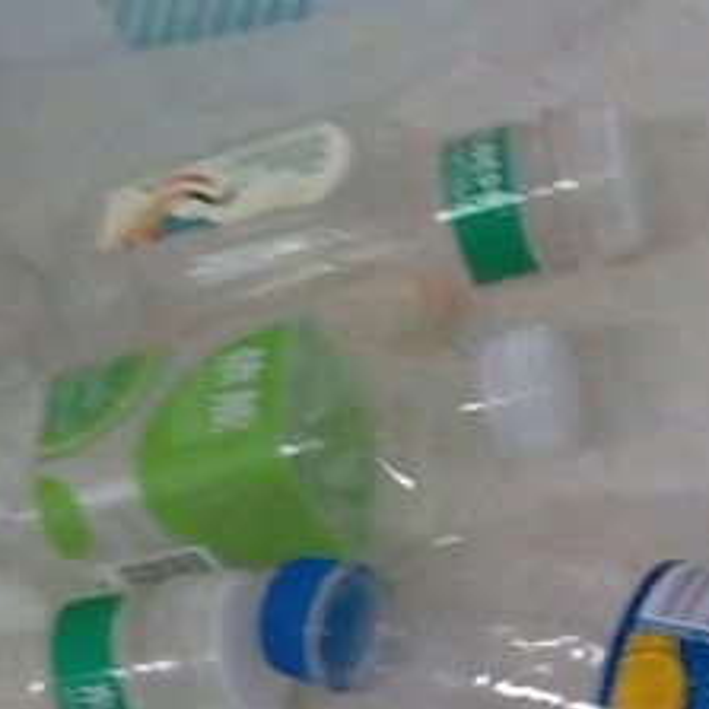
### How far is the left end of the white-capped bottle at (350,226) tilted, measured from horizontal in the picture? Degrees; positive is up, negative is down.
-8

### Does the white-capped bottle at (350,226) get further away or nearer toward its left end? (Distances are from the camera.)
Further away

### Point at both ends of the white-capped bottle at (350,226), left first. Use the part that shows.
(53,267) and (642,188)

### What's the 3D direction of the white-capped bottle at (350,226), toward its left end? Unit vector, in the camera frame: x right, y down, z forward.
(-0.97, 0.13, 0.20)

